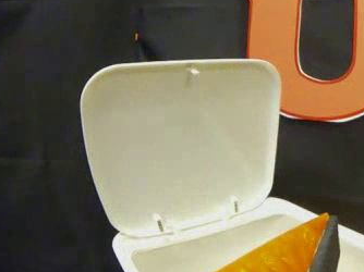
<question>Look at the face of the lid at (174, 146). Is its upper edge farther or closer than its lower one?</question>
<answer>closer</answer>
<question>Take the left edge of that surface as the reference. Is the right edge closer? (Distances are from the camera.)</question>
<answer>nope</answer>
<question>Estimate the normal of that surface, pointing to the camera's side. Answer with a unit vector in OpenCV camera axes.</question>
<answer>x=0.40, y=0.31, z=-0.86</answer>
